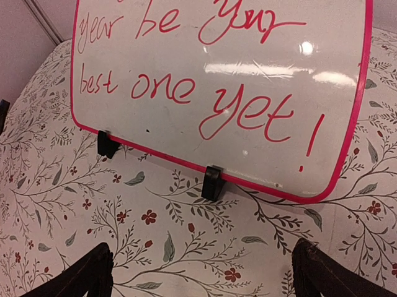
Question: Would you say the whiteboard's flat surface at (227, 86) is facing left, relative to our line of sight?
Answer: Yes

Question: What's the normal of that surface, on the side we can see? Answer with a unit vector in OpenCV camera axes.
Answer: (-0.45, 0.27, -0.85)

